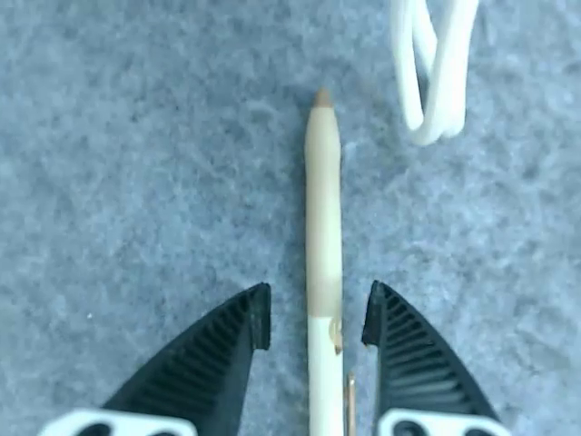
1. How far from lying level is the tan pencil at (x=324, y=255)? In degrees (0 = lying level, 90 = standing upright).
1 degree
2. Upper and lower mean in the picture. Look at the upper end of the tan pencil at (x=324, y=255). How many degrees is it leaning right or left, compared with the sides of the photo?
0 degrees
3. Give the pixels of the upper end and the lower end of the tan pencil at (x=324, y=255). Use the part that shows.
(x=322, y=89) and (x=325, y=435)
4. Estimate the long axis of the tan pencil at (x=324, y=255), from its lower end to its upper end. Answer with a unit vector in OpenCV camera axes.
x=-0.01, y=-1.00, z=0.01
